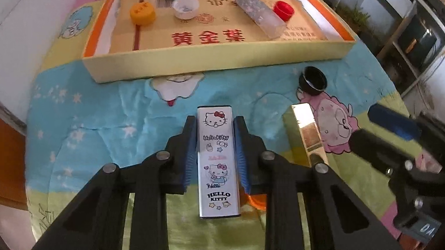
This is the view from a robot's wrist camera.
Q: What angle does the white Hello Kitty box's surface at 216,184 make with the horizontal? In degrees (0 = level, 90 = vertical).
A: 9 degrees
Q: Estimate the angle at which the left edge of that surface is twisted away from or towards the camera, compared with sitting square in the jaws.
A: Towards by 1 degree
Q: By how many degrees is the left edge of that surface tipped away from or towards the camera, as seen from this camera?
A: Towards by 2 degrees
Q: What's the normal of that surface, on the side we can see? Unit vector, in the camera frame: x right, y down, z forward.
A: x=0.06, y=-0.45, z=-0.89
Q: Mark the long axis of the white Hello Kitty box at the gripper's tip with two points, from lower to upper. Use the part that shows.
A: 218,217 and 213,106
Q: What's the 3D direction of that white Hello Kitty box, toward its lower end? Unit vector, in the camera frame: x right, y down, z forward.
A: x=0.06, y=0.92, z=-0.39
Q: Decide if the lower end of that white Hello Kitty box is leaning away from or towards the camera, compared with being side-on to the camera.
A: Towards
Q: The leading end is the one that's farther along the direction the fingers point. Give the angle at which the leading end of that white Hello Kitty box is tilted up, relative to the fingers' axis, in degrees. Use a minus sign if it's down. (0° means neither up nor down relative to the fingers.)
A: 35
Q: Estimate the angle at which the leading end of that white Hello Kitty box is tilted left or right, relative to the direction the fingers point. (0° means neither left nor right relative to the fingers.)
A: Left by 3 degrees
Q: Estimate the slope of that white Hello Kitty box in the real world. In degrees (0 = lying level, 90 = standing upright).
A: 3 degrees
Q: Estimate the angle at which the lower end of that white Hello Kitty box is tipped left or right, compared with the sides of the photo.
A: Right by 3 degrees
